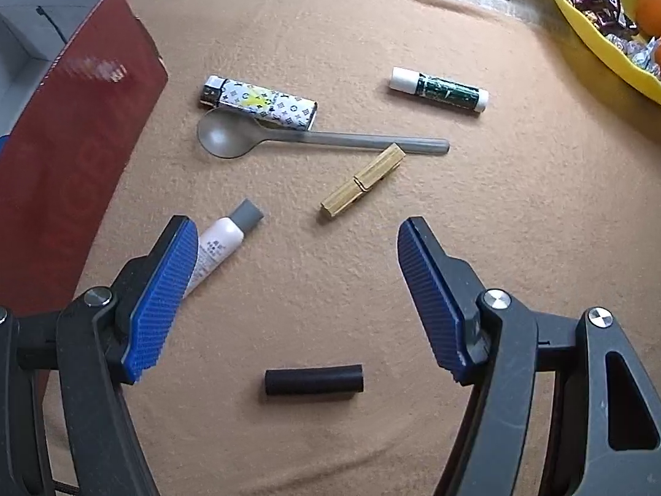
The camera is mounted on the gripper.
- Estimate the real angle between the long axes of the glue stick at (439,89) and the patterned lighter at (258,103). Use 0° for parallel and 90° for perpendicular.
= 2°.
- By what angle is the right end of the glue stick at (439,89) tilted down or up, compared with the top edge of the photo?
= 15° down.
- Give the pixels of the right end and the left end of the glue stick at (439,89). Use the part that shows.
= (487,102) and (391,76)
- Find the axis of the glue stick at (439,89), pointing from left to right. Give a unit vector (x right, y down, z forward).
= x=0.95, y=0.30, z=-0.05
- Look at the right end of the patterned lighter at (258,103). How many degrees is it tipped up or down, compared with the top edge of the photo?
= 16° down.
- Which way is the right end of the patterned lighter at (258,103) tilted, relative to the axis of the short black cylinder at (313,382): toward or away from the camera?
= Toward.
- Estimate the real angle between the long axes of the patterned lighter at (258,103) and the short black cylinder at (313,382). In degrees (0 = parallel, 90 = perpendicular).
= 24°.
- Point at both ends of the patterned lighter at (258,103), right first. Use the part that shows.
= (314,119) and (202,87)
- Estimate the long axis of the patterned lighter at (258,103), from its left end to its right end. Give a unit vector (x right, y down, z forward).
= x=0.95, y=0.32, z=-0.06
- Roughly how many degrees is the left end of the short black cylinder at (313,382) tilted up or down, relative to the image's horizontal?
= 3° down.
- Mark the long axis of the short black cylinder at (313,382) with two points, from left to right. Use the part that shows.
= (262,383) and (363,378)
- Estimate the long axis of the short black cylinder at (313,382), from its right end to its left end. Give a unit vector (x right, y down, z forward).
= x=-1.00, y=0.09, z=-0.01
